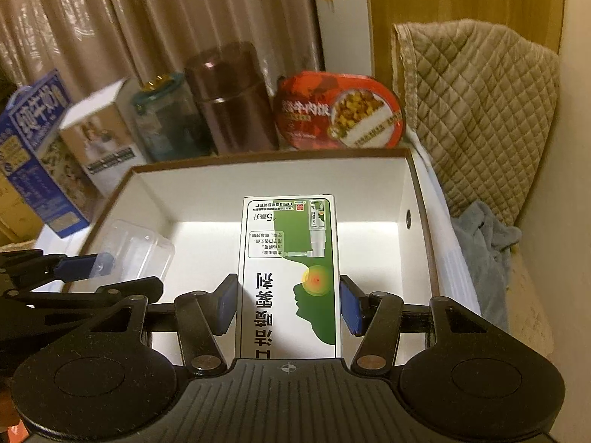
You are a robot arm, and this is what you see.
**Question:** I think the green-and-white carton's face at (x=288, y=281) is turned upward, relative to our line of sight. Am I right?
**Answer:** yes

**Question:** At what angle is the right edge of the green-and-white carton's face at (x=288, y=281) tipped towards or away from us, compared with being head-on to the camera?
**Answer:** 4° towards

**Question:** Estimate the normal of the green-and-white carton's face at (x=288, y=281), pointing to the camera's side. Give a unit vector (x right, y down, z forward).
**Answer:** (-0.05, -0.42, -0.91)

